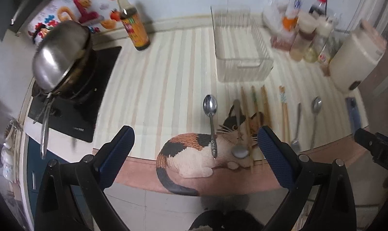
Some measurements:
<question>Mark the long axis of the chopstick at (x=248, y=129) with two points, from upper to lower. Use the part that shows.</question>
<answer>(x=242, y=86) and (x=251, y=173)</answer>
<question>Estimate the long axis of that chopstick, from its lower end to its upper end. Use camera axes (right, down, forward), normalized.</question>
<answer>(0.01, -0.94, 0.33)</answer>
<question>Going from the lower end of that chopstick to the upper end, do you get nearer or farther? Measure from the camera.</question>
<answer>farther</answer>
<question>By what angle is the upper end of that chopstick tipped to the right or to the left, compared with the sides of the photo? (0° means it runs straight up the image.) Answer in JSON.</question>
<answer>{"direction": "left", "degrees": 6}</answer>
